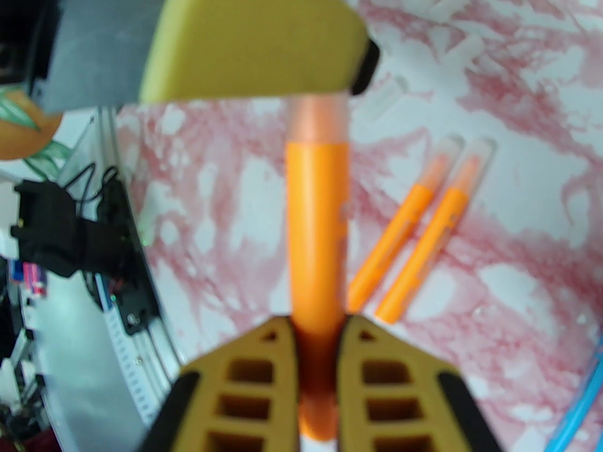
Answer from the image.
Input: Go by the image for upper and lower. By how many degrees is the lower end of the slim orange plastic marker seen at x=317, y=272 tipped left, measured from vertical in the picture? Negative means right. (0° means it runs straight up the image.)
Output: 0
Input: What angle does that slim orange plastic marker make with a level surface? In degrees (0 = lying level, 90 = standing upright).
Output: 21°
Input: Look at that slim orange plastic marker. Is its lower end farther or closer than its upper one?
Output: farther
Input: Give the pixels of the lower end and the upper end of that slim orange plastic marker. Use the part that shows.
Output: x=317, y=443 and x=317, y=93
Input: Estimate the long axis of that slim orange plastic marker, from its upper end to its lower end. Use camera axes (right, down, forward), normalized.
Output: (0.01, 0.98, 0.22)
